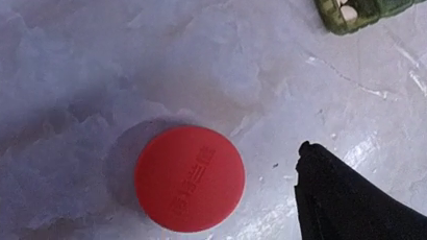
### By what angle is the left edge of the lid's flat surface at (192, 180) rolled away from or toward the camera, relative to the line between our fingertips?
1° toward

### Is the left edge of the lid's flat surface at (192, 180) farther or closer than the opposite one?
Closer

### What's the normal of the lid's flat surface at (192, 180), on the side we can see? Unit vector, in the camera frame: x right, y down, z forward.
(0.20, -0.11, -0.97)

